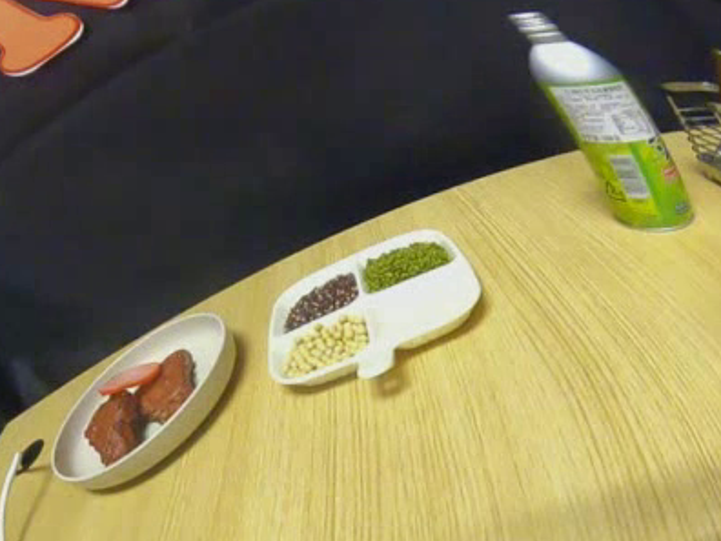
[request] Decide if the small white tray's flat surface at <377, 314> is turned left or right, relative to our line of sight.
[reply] Left.
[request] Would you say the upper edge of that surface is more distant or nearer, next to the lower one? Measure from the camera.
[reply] More distant.
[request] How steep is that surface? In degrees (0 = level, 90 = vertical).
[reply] 1 degree.
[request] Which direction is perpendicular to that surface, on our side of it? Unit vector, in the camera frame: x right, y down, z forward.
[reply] (-0.52, -0.75, -0.41)
